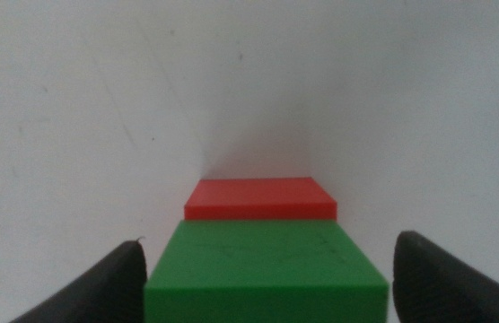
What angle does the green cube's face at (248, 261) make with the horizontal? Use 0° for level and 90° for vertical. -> 90 deg
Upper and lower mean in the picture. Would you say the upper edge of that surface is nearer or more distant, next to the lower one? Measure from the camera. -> more distant
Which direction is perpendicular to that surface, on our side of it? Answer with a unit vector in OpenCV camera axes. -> [0.07, -0.99, -0.14]
